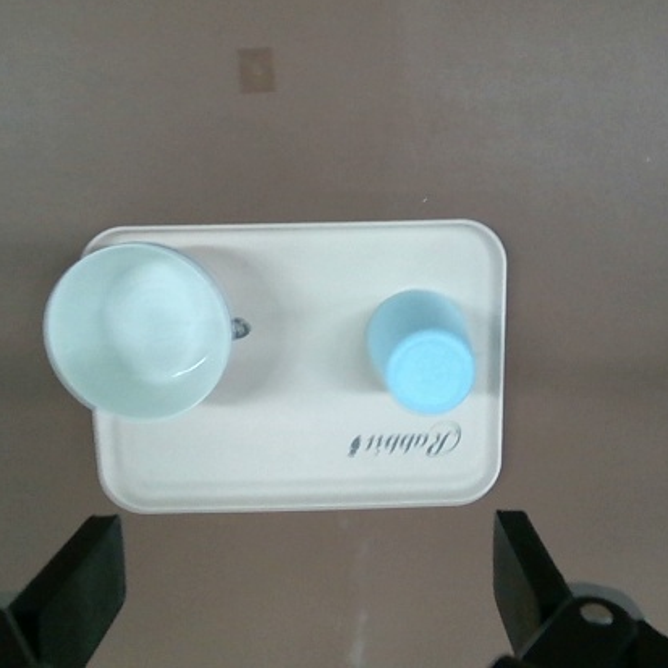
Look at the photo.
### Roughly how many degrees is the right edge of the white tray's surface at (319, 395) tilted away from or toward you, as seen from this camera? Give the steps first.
Normal (right, down, forward): x=0.00, y=0.25, z=-0.97
Result: 2 degrees toward

